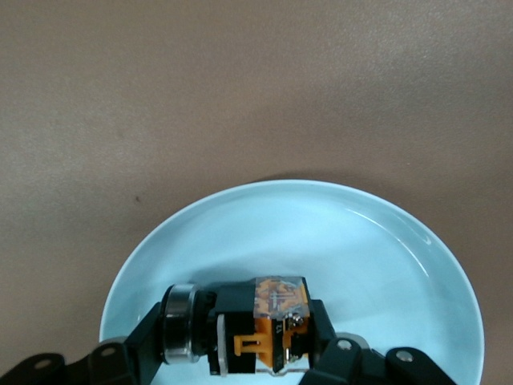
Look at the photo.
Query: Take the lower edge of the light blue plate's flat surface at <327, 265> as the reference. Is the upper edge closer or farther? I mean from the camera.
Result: closer
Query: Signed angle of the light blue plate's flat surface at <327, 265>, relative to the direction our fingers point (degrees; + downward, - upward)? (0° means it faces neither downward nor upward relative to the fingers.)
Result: 8
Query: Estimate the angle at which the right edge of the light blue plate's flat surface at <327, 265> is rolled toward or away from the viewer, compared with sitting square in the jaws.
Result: 1 degree toward
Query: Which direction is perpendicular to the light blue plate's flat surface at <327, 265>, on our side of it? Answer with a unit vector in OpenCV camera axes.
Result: x=-0.03, y=0.22, z=-0.98
